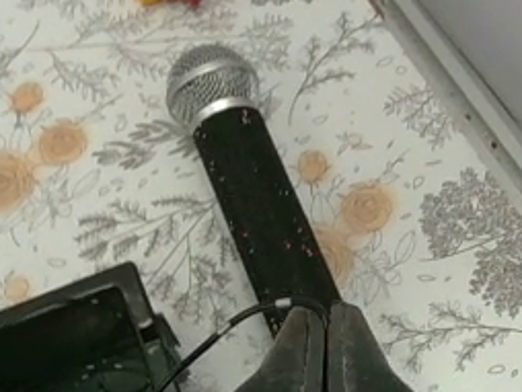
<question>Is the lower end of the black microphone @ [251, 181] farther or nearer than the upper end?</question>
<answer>Nearer.</answer>
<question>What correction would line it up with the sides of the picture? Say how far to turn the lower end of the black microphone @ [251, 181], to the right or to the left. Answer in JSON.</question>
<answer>{"turn": "left", "degrees": 22}</answer>
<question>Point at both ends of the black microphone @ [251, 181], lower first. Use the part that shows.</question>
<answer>[303, 314] and [197, 46]</answer>
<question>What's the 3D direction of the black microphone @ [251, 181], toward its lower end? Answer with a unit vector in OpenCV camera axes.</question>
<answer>(0.34, 0.87, -0.36)</answer>
